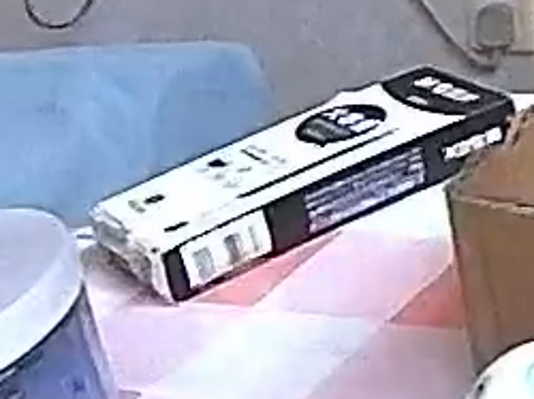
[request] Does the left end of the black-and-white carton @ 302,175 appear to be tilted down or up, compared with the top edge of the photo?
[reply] down
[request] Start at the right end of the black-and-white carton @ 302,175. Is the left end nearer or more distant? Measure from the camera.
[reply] nearer
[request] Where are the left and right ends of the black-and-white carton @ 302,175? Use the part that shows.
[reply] 98,263 and 510,94
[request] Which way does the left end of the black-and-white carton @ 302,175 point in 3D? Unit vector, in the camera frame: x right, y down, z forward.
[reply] [-0.88, 0.34, -0.33]
